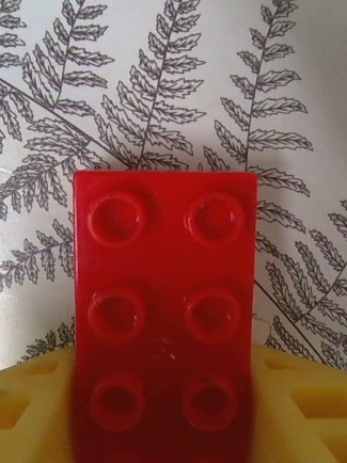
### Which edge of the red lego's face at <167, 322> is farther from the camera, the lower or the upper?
Lower.

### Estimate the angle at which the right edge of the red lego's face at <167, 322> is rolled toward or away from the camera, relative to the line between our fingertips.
1 degree toward.

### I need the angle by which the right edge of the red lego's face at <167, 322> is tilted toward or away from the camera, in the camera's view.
1 degree away.

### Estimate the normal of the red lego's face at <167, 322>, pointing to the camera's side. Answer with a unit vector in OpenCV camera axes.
(0.03, 0.14, -0.99)

